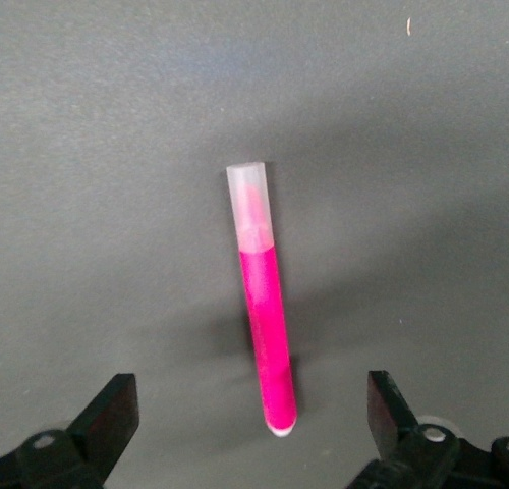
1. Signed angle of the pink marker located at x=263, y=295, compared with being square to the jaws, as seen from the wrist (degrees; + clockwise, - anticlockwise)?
-6
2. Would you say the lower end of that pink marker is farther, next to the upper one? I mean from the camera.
Yes
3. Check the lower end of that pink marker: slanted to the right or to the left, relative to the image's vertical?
To the right
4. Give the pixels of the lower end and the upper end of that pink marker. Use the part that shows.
x=284, y=436 and x=244, y=163
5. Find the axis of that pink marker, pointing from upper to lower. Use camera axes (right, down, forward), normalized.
x=0.14, y=0.96, z=0.25
